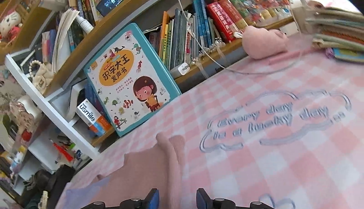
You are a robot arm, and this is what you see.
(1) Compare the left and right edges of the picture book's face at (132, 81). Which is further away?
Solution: the left edge
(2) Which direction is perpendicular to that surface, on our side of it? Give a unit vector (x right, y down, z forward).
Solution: [-0.25, 0.12, -0.96]
